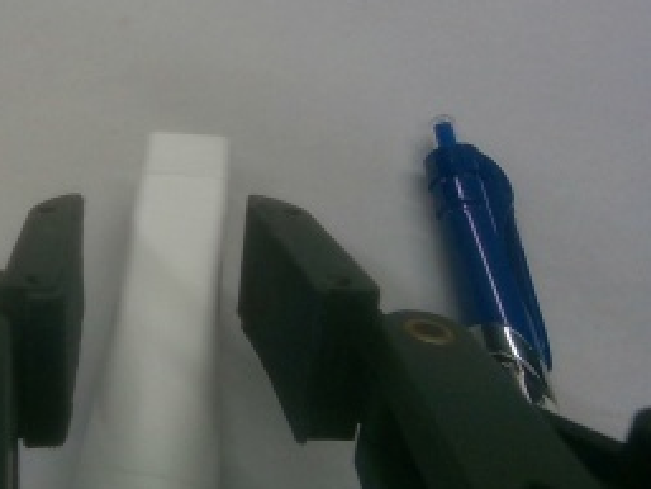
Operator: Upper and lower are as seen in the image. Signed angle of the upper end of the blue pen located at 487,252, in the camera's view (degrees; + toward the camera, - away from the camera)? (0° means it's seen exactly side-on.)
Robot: -23
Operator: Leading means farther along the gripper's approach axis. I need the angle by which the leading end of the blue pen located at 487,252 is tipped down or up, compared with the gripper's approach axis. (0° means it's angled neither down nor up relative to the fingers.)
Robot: 42° up
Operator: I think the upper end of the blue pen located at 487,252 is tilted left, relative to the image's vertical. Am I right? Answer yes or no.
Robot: Yes
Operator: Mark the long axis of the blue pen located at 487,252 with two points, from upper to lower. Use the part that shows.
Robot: 444,118 and 536,401
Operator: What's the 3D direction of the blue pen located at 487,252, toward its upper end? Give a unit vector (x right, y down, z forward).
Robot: (-0.13, -0.90, 0.42)
